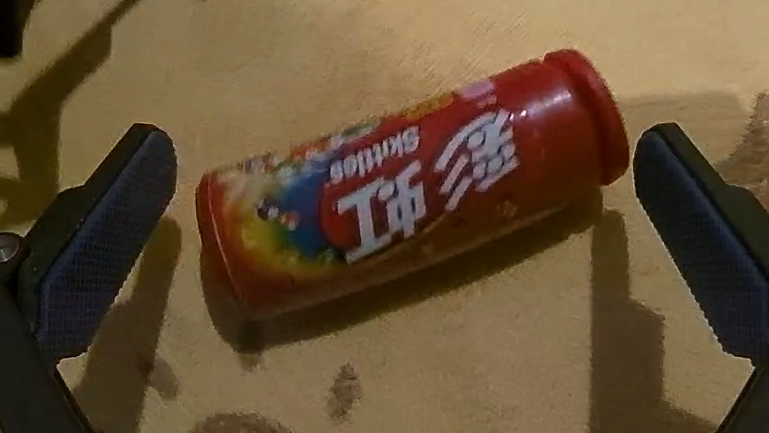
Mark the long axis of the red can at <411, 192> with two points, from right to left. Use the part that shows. <613, 98> and <202, 264>
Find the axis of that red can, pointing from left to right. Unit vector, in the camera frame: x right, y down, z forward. [0.93, -0.38, 0.00]
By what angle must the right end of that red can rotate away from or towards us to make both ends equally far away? Turn it towards us by 4 deg
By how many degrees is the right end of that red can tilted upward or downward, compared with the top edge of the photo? Up by 22 deg
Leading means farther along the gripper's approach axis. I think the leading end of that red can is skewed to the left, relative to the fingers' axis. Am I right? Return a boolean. False
